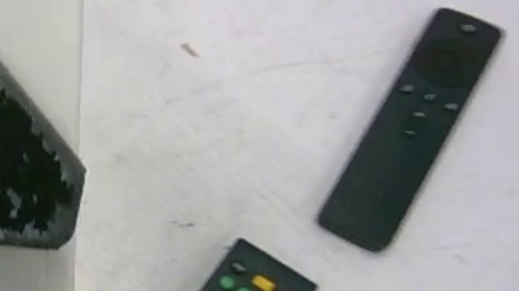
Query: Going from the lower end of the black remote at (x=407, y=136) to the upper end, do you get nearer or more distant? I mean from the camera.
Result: More distant
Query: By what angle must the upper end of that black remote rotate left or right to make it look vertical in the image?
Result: Turn it left by 27°
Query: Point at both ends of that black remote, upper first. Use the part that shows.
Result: (x=469, y=14) and (x=353, y=243)
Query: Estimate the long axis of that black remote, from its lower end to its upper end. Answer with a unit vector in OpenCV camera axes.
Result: (0.39, -0.77, 0.50)
